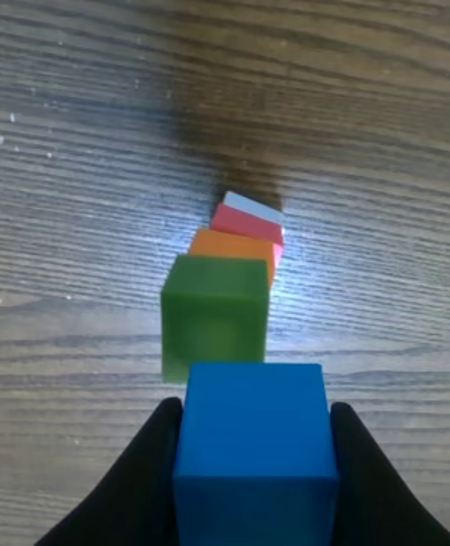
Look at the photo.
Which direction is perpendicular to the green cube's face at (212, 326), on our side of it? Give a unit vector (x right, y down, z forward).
(-0.06, 0.33, -0.94)
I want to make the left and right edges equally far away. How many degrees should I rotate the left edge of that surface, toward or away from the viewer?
turn it toward the viewer by 5 deg
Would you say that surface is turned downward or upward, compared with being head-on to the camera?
down
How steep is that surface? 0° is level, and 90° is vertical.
1 deg
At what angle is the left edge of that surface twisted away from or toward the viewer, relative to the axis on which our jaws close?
0 deg
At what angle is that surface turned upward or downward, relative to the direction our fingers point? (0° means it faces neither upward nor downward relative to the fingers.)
up by 8 deg
